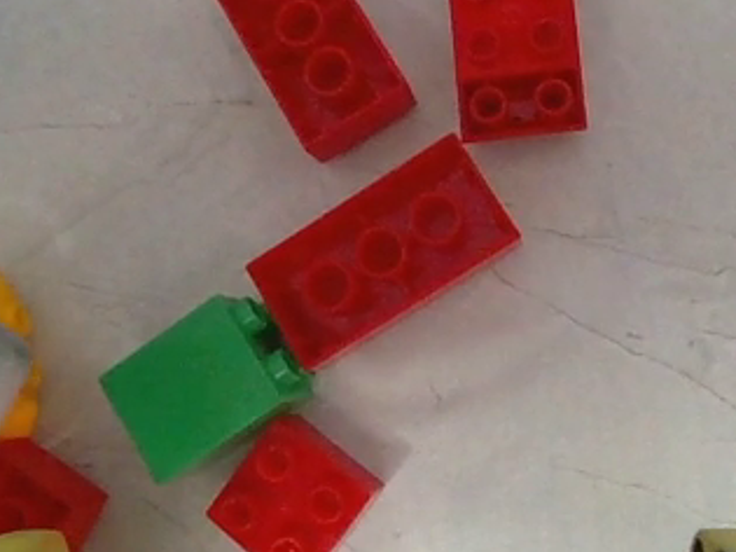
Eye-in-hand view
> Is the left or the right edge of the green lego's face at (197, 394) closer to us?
The right edge
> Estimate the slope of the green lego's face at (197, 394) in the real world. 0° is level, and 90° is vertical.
0°
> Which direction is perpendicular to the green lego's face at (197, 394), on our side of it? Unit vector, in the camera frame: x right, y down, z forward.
[-0.19, -0.09, -0.98]
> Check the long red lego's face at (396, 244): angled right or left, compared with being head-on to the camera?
Left
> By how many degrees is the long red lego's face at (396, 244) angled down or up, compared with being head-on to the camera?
7° up
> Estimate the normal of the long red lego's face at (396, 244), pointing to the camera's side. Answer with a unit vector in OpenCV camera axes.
[-0.20, -0.08, -0.98]
